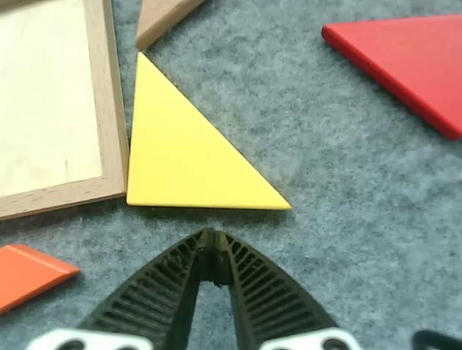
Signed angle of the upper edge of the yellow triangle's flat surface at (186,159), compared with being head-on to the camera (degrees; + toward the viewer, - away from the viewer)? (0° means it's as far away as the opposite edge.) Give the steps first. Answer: Normal (right, down, forward): x=-0.19, y=-0.15, z=-0.97
Result: -12
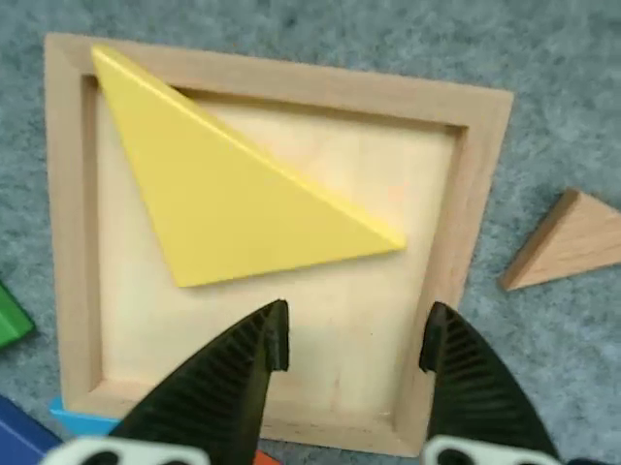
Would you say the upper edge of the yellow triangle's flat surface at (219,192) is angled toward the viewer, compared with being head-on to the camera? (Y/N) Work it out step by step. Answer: Normal (right, down, forward): x=-0.09, y=0.32, z=-0.94
Result: Y
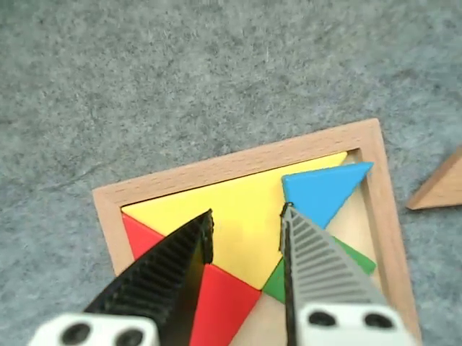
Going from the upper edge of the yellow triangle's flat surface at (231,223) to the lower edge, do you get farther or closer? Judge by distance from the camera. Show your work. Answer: Normal (right, down, forward): x=-0.02, y=0.10, z=-1.00
Result: Farther.
